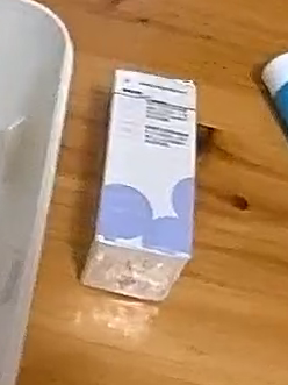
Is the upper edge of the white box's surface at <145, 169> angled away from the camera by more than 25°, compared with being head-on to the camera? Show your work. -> Normal (right, down, forward): x=0.23, y=-0.57, z=-0.79
Result: Yes
